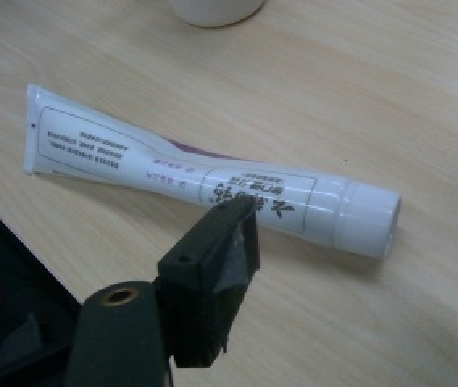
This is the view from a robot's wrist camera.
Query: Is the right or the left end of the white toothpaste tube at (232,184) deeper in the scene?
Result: left
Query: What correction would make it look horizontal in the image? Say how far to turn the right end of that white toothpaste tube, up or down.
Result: turn it 15° up
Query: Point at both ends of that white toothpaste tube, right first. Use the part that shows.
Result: (394,228) and (15,126)
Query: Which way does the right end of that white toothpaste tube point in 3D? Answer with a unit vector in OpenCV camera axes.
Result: [0.83, 0.24, -0.50]
